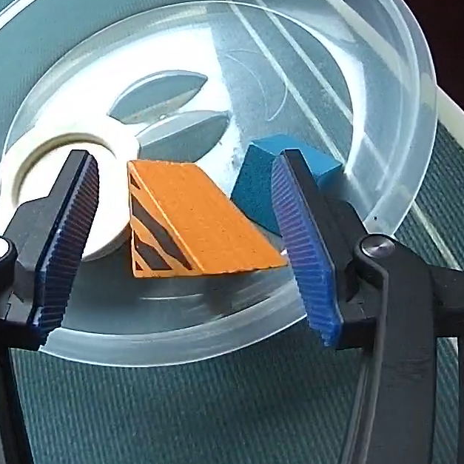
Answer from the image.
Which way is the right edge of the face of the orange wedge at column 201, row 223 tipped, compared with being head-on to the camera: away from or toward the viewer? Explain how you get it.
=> Normal (right, down, forward): (0.40, -0.71, -0.59)
Result: Away from the viewer
